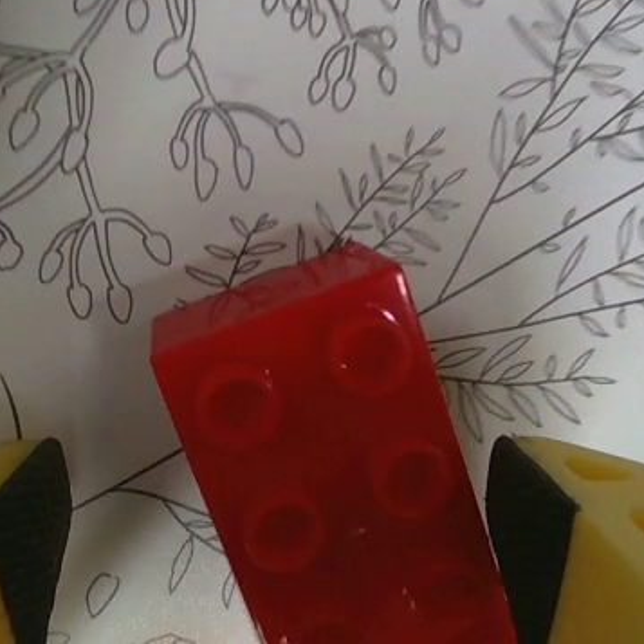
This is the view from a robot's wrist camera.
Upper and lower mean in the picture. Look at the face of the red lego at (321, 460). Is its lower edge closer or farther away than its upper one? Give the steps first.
Normal (right, down, forward): x=0.18, y=0.30, z=-0.94
Result: Farther away
